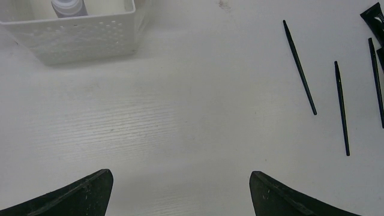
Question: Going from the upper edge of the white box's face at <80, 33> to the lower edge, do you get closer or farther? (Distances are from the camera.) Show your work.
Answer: Normal (right, down, forward): [0.22, 0.97, -0.14]
Result: Farther.

